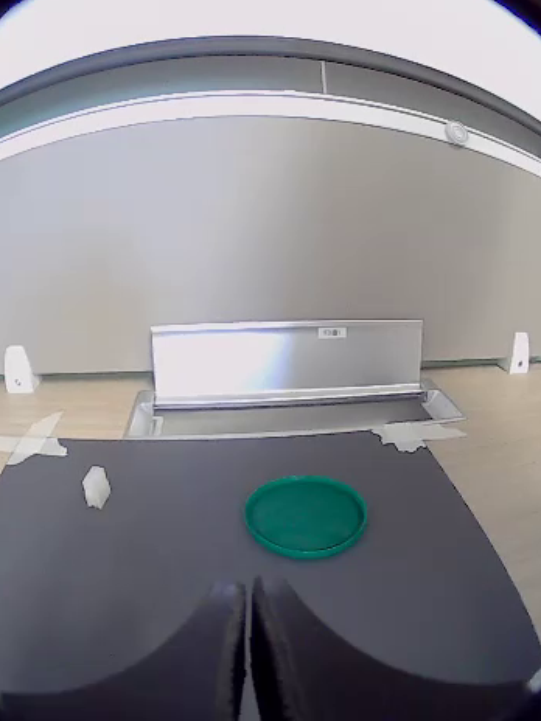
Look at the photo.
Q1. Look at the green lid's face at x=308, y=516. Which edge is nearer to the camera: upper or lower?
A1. lower

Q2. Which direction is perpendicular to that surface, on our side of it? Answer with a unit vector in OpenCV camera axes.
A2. (-0.01, -0.92, -0.39)

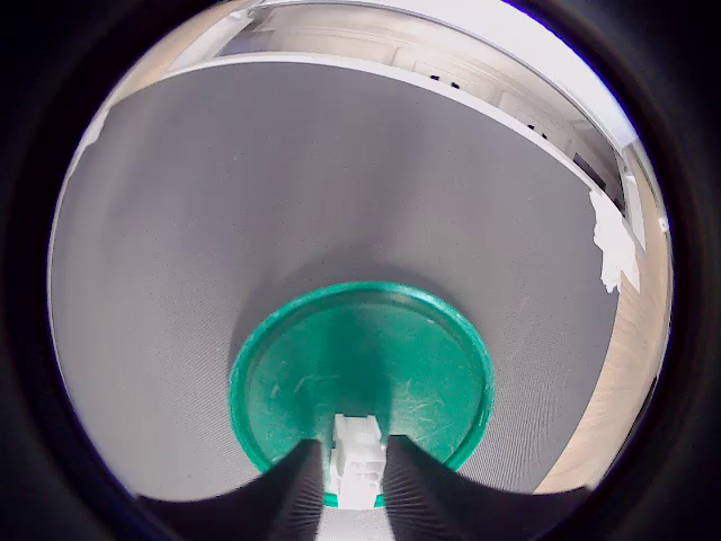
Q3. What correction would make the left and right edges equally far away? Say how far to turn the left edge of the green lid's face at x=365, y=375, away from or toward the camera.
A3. turn it 6 deg away from the camera

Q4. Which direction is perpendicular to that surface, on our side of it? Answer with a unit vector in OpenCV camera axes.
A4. (0.09, 0.01, -1.00)

